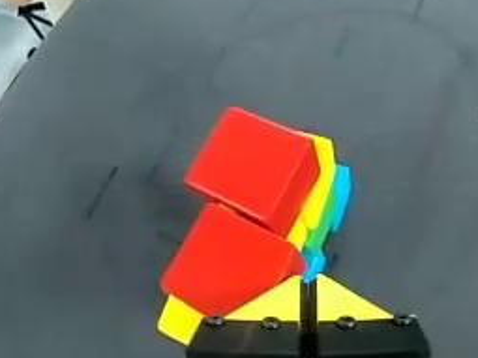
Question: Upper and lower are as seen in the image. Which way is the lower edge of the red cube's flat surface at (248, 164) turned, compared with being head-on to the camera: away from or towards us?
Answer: towards

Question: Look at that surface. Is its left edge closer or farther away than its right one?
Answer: farther away

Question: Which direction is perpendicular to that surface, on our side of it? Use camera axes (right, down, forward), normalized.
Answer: [-0.29, -0.36, -0.89]

